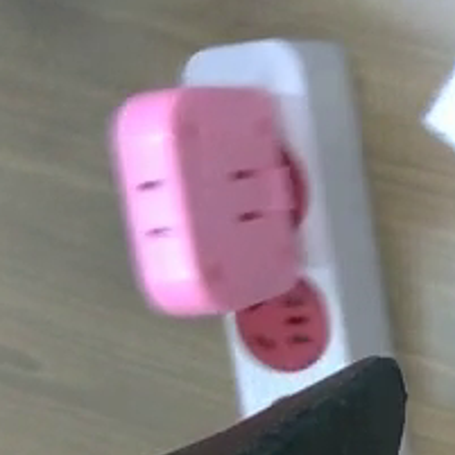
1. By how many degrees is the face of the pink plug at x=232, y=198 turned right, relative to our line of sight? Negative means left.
55
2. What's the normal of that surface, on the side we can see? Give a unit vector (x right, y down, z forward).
x=0.81, y=-0.11, z=-0.58
